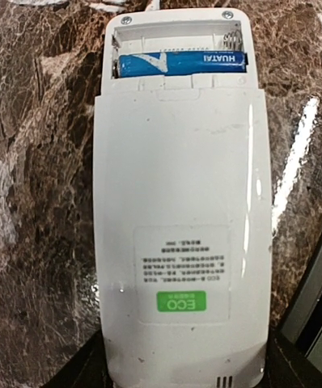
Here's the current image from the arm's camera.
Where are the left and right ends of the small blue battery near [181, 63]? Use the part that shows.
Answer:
[117, 68] and [245, 61]
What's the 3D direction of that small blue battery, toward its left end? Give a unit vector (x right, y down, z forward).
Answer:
[-0.99, 0.05, 0.10]
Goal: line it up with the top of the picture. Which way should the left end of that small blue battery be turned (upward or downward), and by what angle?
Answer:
turn it 3° upward
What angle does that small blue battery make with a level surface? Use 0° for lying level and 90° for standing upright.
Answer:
2°
